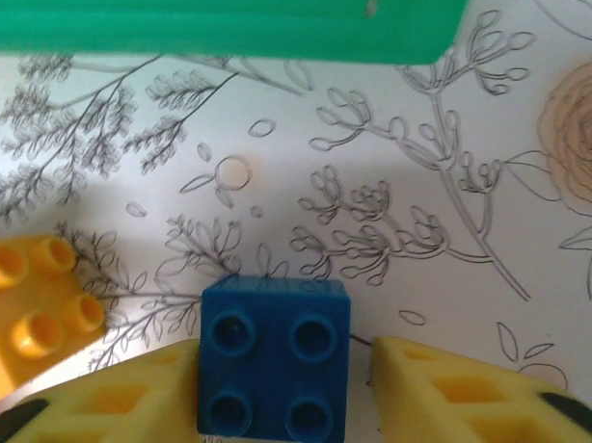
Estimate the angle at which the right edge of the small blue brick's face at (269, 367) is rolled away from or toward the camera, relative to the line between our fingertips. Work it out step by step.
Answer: Normal (right, down, forward): x=-0.05, y=0.06, z=-1.00
Line between the fingertips: x=1.00, y=-0.02, z=0.03
Result: Toward by 4°
